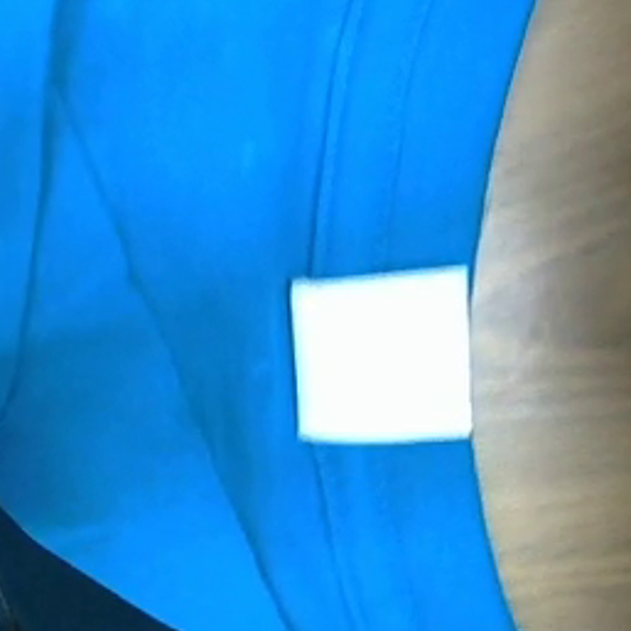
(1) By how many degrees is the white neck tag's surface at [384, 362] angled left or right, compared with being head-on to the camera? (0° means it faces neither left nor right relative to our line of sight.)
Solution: right by 10 deg
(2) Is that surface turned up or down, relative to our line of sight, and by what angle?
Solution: down by 16 deg
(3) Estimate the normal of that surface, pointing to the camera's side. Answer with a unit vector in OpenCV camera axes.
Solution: [0.11, 0.23, -0.97]
